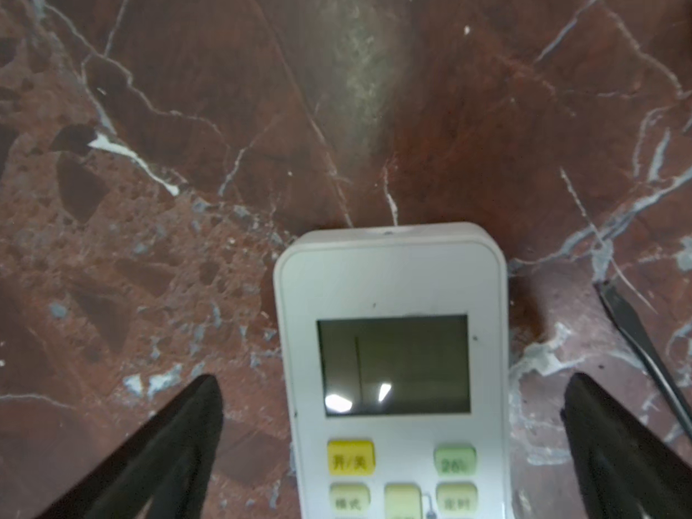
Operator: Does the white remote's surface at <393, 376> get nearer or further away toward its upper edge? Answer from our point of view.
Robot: Nearer.
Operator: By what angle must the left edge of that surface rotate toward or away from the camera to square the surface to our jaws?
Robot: Turn it 4° toward the camera.
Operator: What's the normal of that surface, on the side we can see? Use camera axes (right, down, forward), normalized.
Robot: [-0.17, 0.37, -0.91]
